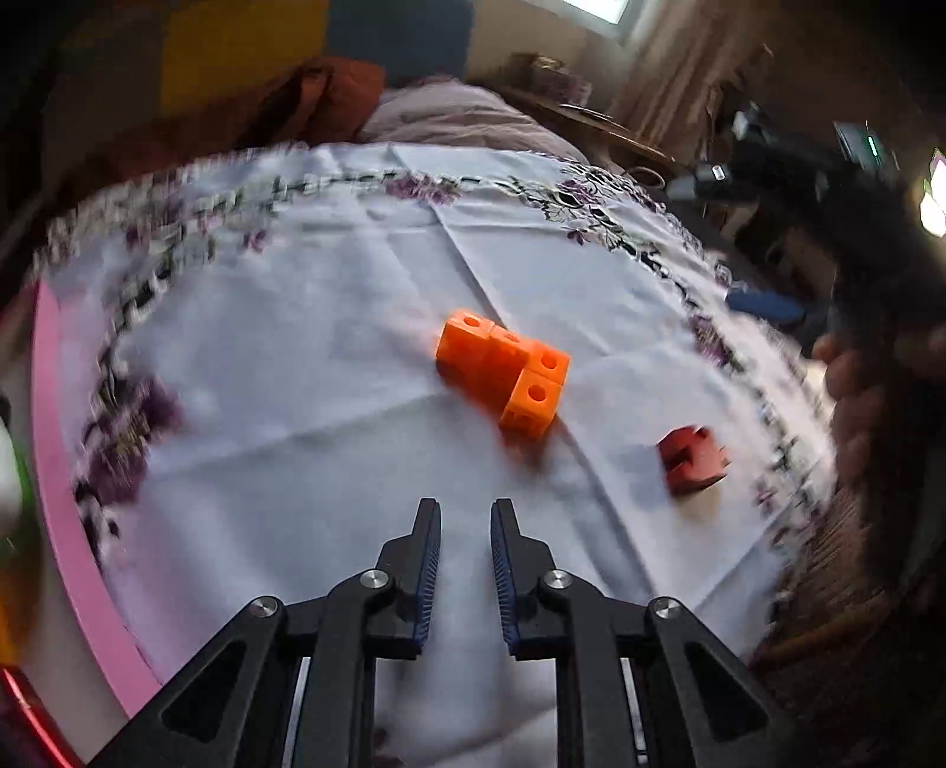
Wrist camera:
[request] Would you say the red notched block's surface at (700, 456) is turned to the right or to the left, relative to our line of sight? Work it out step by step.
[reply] Normal (right, down, forward): x=0.22, y=-0.59, z=-0.78
Result: To the right.
